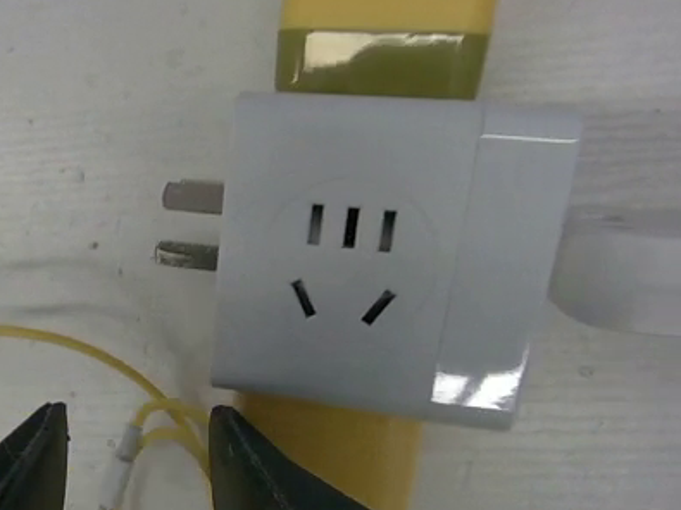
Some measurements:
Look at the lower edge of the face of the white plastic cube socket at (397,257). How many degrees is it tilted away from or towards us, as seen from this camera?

7° away from us

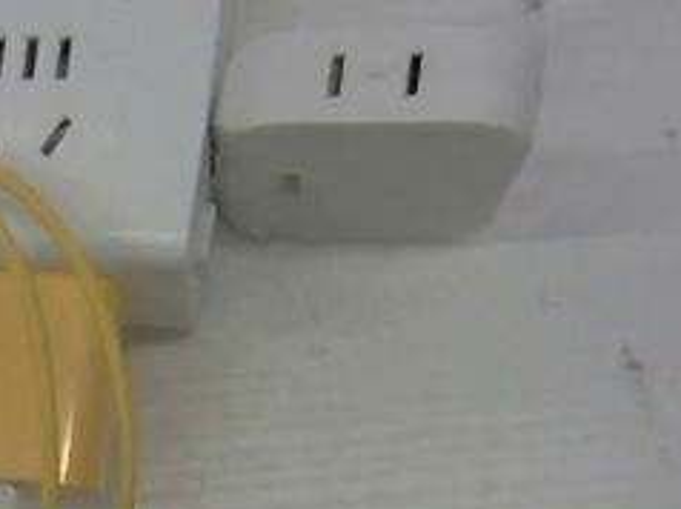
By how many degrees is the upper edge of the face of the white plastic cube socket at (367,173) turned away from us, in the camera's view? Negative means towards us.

-69

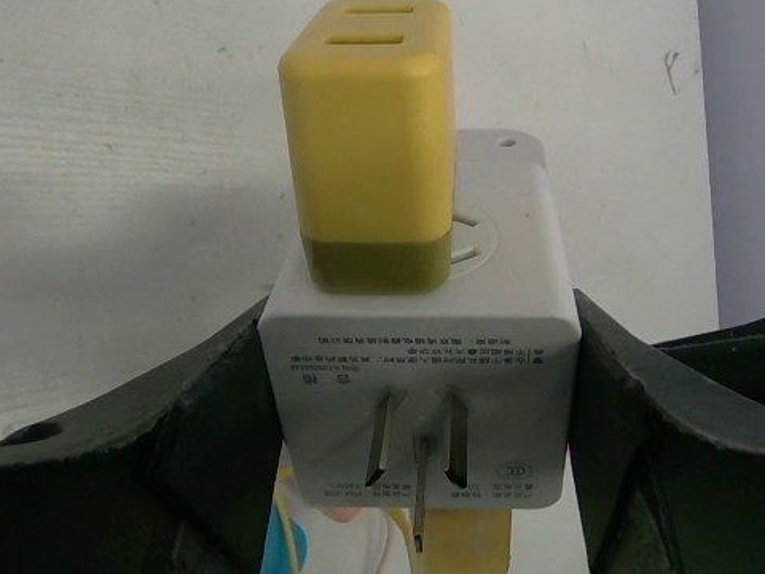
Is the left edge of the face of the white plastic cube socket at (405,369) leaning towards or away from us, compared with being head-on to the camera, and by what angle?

6° away from us

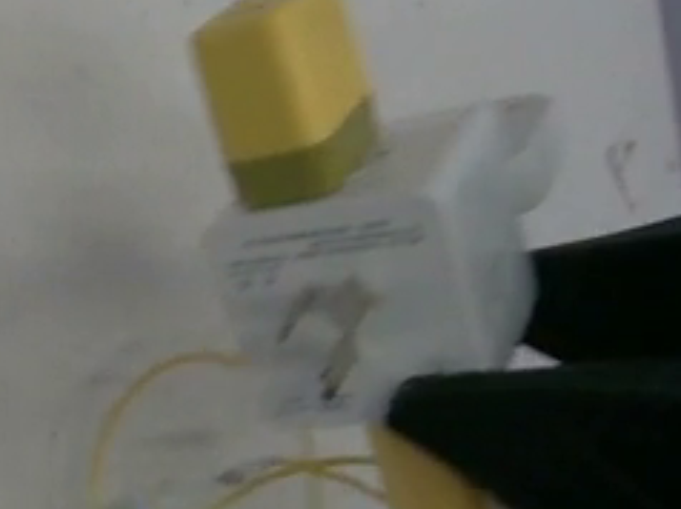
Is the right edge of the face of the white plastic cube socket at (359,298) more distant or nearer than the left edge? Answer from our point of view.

Nearer

